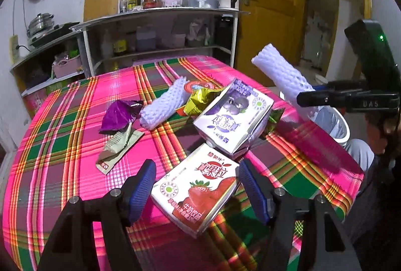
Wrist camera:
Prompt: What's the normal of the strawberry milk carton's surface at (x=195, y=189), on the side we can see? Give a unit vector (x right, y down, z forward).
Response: [0.02, -0.66, -0.75]

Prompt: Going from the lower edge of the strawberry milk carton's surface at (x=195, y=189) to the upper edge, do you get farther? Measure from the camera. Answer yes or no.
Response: Yes

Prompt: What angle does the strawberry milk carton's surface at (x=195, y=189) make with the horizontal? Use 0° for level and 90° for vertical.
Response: 5 degrees

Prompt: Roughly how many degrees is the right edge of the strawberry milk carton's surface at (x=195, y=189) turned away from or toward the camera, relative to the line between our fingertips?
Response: 0 degrees

